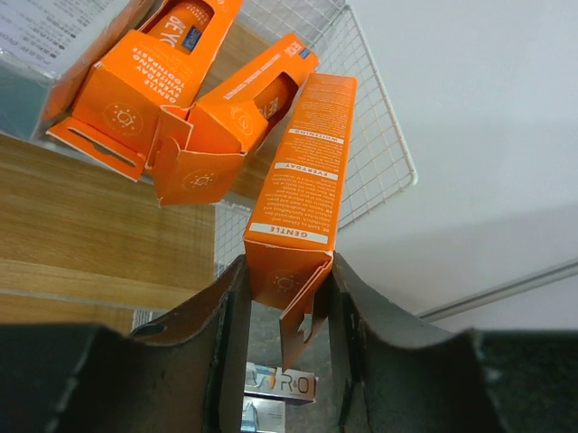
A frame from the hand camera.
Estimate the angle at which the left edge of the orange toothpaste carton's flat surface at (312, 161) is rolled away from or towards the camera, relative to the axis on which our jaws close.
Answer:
Towards the camera by 5°
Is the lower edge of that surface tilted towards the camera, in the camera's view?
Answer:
Yes
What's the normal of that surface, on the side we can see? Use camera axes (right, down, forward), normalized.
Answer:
x=0.06, y=-0.67, z=-0.74
